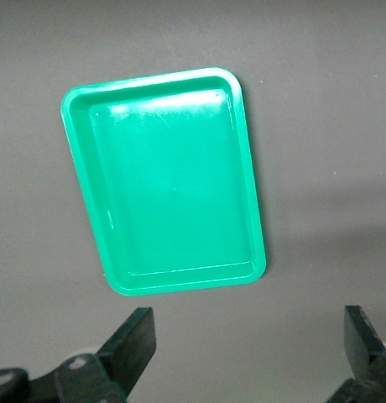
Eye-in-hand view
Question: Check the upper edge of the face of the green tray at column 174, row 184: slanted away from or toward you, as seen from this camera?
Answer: toward me

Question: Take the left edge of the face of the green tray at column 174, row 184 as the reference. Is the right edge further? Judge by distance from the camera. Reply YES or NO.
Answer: NO

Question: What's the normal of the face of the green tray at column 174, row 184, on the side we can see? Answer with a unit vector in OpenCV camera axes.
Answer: x=-0.24, y=0.23, z=-0.94

